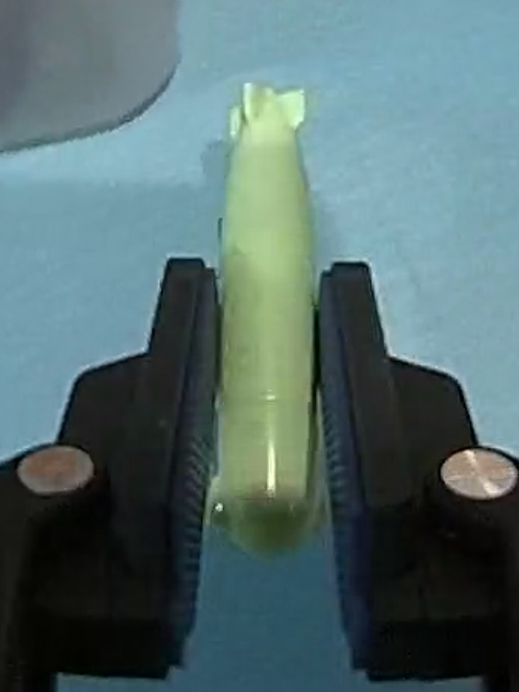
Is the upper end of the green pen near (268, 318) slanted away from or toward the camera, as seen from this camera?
Away.
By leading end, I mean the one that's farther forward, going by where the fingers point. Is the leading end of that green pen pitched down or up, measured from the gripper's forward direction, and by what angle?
Up by 28 deg.
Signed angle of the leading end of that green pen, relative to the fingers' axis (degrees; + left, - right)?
1
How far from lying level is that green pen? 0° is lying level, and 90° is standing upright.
8 deg.
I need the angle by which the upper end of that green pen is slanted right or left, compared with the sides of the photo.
Left by 1 deg.
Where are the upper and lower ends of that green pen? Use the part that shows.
(265, 83) and (272, 551)
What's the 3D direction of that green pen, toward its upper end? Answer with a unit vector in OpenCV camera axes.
[-0.01, -0.87, 0.49]
